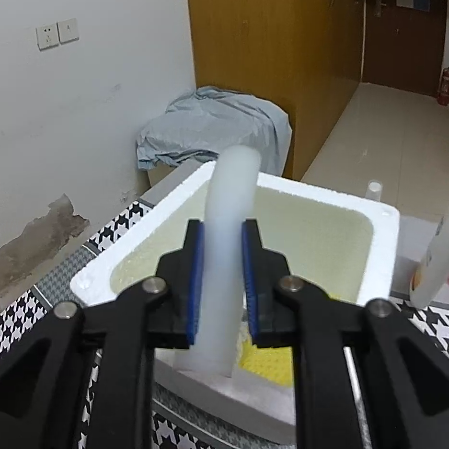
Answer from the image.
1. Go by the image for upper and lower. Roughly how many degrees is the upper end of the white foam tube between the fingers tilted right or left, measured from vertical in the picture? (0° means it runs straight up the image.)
right by 5°
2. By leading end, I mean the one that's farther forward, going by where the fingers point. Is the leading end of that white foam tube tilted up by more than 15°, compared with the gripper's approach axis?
yes
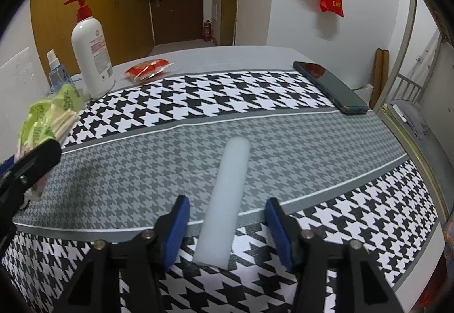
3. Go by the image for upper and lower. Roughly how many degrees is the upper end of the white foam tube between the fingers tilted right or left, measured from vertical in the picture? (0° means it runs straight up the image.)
right by 13°
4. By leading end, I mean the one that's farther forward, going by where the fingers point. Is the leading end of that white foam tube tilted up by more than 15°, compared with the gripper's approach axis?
yes
